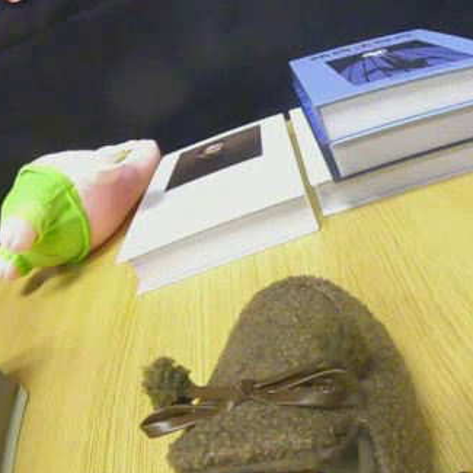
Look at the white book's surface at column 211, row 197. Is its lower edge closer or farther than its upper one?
Closer.
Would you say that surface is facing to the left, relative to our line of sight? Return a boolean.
True
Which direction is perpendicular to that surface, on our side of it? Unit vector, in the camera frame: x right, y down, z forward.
(-0.40, -0.78, -0.48)
